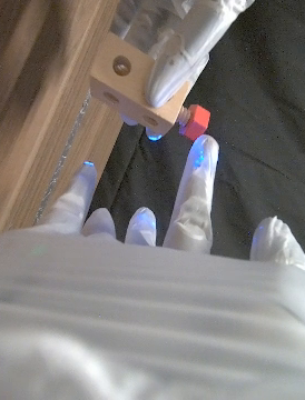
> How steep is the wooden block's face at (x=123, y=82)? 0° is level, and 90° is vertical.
85°.
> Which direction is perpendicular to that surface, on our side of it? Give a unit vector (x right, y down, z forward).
x=0.06, y=0.06, z=-1.00
